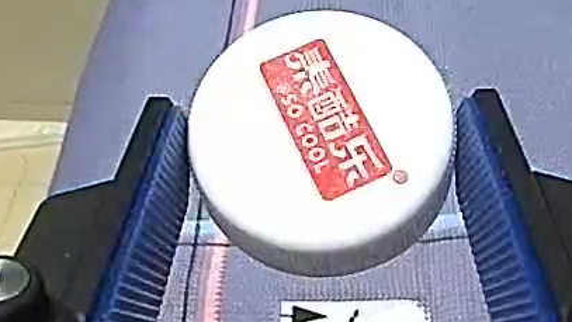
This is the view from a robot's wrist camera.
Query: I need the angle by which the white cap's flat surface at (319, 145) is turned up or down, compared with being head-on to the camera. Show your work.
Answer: Normal (right, down, forward): (-0.13, -0.34, -0.93)
Result: 21 degrees up.
